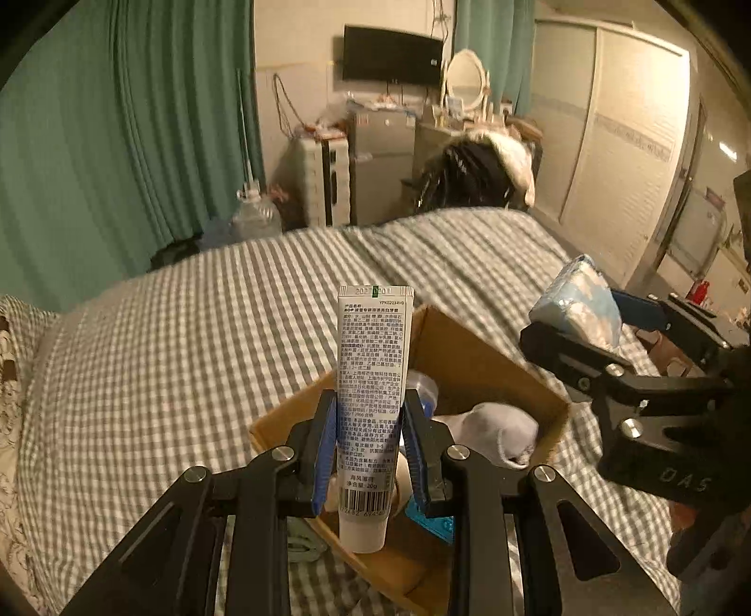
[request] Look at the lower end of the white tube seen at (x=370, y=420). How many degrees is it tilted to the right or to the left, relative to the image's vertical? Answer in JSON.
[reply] {"direction": "left", "degrees": 4}
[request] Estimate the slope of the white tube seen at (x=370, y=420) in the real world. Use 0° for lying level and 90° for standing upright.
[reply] 35 degrees.
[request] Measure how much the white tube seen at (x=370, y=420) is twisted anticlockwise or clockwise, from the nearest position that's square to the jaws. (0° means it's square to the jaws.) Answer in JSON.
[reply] {"direction": "clockwise", "degrees": 3}
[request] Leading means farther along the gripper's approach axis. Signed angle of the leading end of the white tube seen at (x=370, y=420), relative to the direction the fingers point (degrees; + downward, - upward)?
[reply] -71
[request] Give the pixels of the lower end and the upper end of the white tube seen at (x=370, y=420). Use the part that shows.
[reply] (x=361, y=553) and (x=378, y=285)
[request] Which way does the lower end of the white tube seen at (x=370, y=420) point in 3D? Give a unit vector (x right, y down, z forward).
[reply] x=-0.06, y=0.99, z=-0.12
